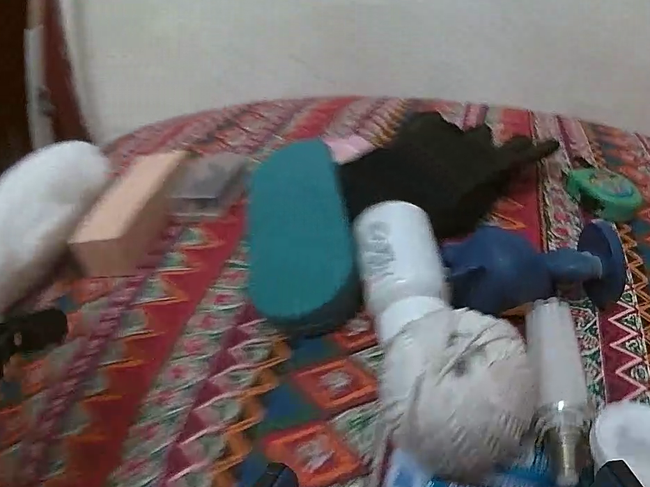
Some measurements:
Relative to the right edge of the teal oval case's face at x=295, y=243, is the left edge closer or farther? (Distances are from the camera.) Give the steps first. Normal (right, down, forward): (-0.24, -0.70, -0.67)
Result: farther
